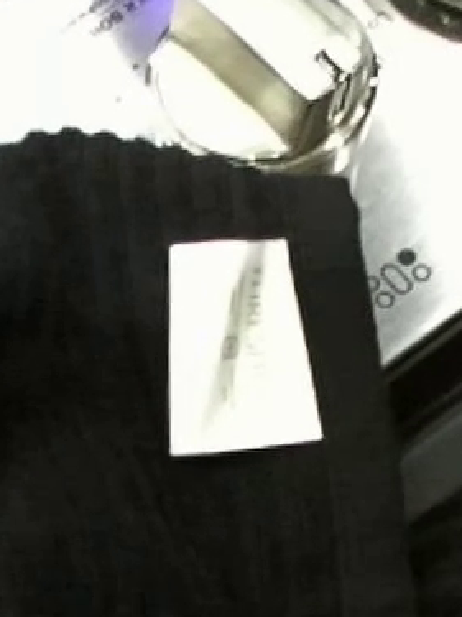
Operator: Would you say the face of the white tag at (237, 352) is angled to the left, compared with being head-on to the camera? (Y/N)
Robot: N
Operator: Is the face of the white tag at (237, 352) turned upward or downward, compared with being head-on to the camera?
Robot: up
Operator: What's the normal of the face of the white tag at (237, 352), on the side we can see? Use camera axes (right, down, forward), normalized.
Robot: x=0.26, y=-0.30, z=-0.92
